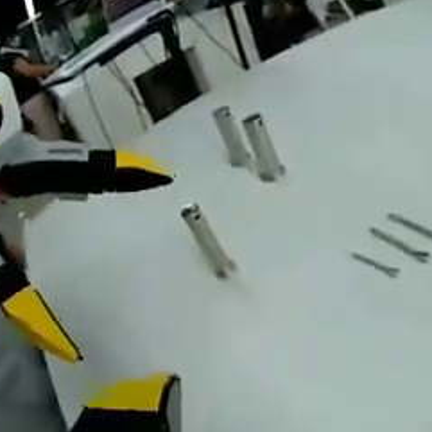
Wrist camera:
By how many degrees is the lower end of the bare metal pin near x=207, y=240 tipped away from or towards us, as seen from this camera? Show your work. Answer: Ends: lower x=228, y=275; upper x=187, y=205
Axis, upper to lower (right, down, forward): [0.39, 0.73, 0.56]
Result: 37 degrees away from us
